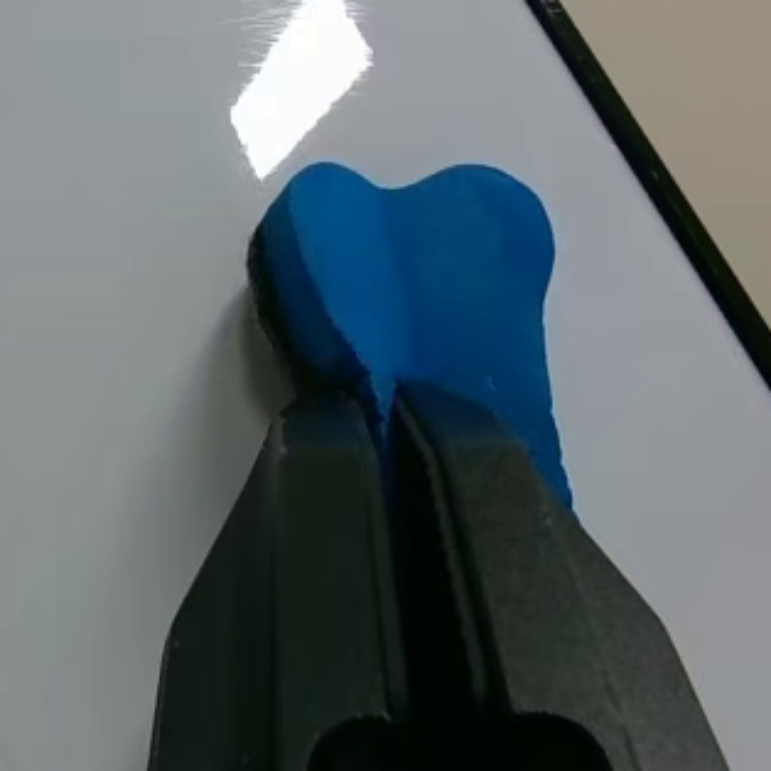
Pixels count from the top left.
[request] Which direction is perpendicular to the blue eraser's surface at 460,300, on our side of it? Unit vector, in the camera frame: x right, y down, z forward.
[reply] x=0.31, y=-0.30, z=-0.90
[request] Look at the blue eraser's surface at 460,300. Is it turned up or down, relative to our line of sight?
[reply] Up
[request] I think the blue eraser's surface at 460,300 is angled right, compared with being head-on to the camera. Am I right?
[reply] Yes
